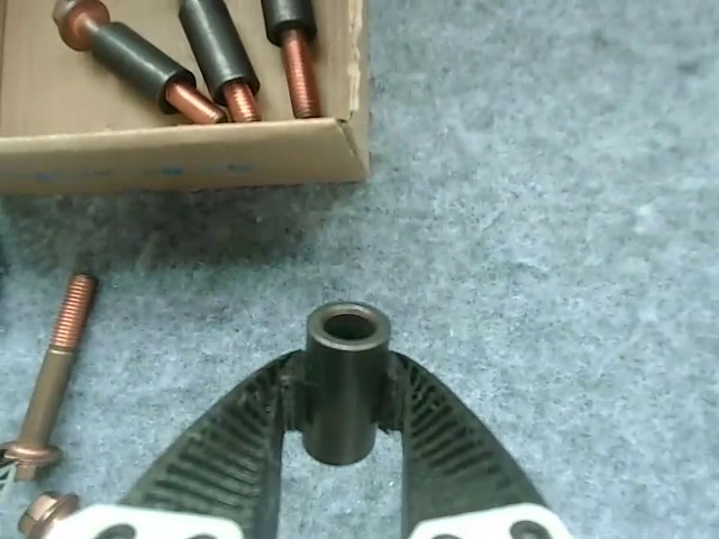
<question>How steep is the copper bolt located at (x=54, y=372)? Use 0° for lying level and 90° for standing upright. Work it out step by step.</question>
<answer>Ends: upper (x=86, y=275); lower (x=22, y=480)
Axis, lower to upper (right, down, forward): (0.23, -0.96, 0.14)
Up: (-0.16, -0.09, -0.98)
Result: 5 degrees.</answer>
